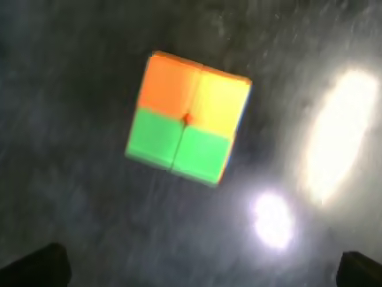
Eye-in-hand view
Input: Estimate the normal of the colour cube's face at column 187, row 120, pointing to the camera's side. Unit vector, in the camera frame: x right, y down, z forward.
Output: (-0.16, 0.12, -0.98)
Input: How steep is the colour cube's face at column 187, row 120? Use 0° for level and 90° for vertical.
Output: 1 degree
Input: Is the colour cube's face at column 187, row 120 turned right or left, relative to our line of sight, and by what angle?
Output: left by 10 degrees
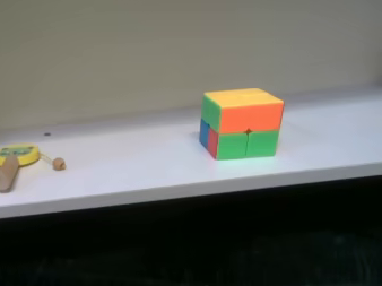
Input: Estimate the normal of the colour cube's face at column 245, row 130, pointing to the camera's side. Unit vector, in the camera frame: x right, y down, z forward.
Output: (0.28, 0.40, -0.87)
